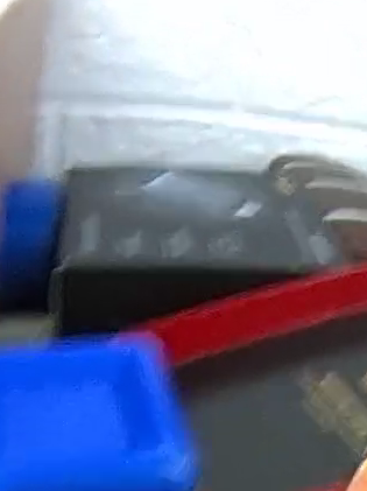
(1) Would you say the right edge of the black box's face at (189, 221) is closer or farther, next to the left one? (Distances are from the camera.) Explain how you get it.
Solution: Normal (right, down, forward): x=0.09, y=-0.90, z=-0.43
Result: farther
